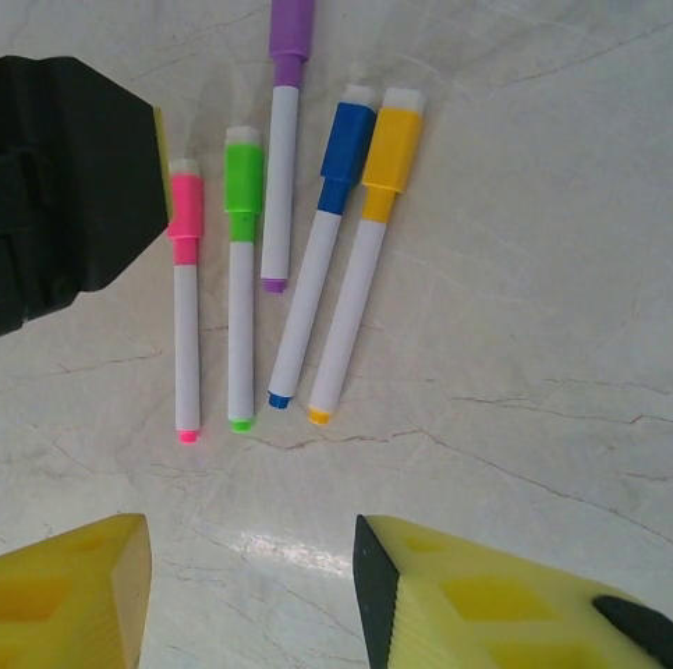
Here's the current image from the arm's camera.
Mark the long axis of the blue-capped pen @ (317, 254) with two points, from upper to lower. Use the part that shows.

(363, 86) and (276, 408)

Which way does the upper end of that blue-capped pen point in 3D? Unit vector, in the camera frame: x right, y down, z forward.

x=0.27, y=-0.93, z=-0.24

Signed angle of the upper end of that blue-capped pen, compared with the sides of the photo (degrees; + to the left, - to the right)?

-15

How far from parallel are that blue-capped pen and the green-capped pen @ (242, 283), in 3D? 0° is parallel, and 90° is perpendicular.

13 degrees.

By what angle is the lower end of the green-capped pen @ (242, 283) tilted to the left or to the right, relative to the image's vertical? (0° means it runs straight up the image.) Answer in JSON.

{"direction": "left", "degrees": 1}

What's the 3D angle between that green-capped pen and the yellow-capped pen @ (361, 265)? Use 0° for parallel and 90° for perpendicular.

12 degrees.

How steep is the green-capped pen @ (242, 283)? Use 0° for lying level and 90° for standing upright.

6 degrees.

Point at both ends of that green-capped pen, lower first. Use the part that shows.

(239, 431) and (244, 127)

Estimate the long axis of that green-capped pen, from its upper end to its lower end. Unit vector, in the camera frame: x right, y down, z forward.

x=-0.05, y=0.98, z=0.21

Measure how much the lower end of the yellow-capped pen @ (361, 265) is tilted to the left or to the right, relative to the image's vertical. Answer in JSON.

{"direction": "left", "degrees": 15}

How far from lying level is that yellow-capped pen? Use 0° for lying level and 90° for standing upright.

3 degrees.

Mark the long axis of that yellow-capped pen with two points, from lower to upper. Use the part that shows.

(317, 424) and (409, 89)

